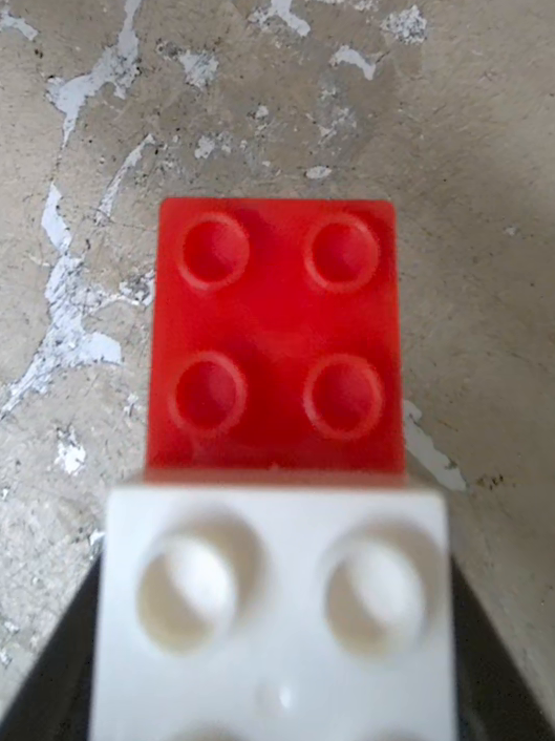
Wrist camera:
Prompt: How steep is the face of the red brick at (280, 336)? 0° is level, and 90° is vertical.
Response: 7 degrees

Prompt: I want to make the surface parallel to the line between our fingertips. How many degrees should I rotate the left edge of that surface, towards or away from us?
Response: Turn it 1 degree towards us

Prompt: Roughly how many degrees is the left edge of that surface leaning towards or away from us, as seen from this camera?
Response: 0 degrees

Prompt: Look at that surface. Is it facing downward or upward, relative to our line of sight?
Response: Upward

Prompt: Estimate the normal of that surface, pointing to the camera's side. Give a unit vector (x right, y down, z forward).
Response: [0.00, -0.12, -0.99]

